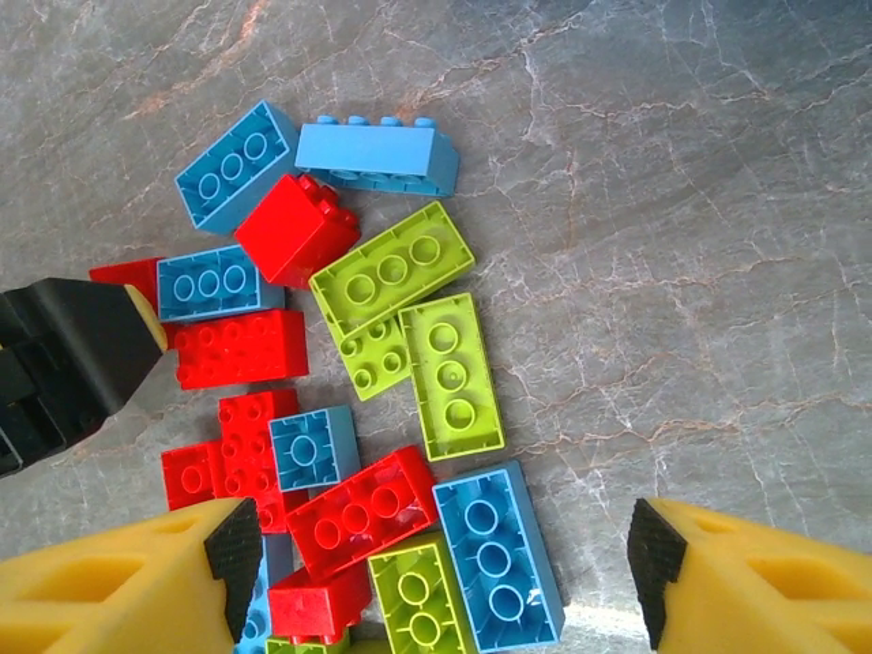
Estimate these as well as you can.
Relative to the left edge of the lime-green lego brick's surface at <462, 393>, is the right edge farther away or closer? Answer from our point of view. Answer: closer
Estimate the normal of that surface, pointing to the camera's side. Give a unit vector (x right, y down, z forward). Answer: [-0.28, -0.06, -0.96]
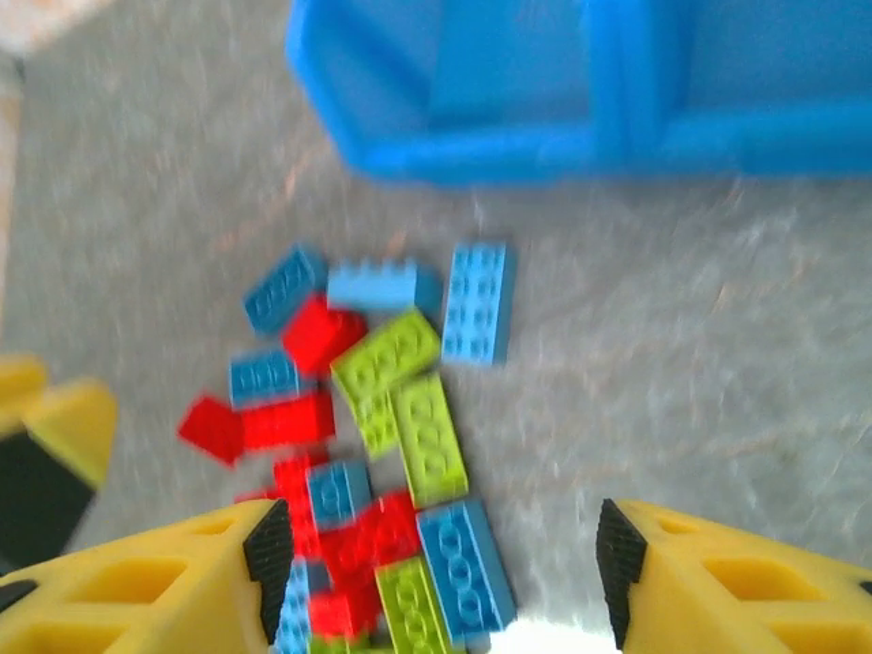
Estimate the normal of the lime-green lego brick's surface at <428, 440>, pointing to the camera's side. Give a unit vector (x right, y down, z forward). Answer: [-0.43, -0.13, -0.89]
